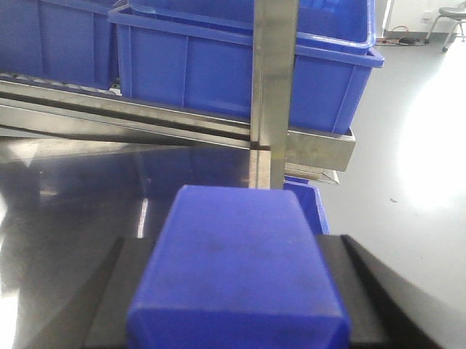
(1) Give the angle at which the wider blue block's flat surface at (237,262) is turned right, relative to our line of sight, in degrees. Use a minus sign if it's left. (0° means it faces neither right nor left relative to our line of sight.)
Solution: 1
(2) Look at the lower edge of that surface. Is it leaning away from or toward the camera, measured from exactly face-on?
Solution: Toward the camera.
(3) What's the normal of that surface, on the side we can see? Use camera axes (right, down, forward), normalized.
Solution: (0.00, -0.90, -0.43)
